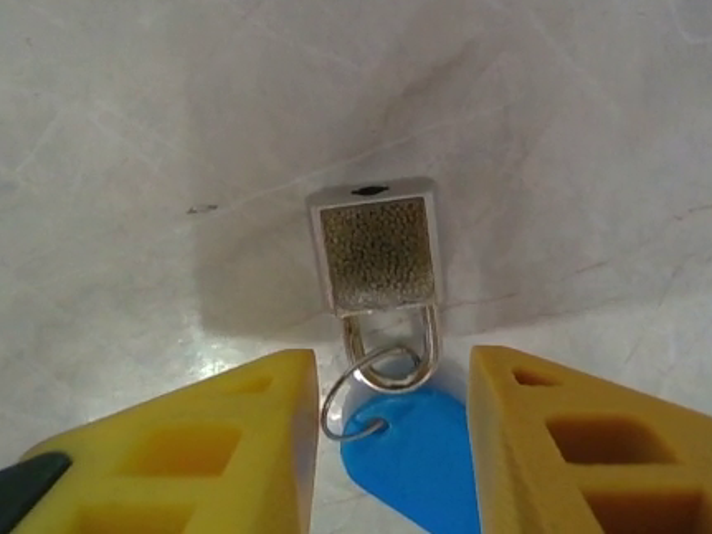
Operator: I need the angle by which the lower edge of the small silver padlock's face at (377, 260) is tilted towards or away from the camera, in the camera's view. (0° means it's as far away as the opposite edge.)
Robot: away from the camera by 25°
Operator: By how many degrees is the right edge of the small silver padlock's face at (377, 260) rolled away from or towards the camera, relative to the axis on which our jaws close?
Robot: away from the camera by 5°
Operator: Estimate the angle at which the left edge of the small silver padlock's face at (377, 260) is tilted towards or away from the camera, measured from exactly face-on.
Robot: towards the camera by 4°
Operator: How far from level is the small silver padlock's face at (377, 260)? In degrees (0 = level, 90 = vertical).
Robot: 3°
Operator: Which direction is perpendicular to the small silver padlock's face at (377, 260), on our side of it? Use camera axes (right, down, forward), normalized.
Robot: [0.03, 0.43, -0.90]
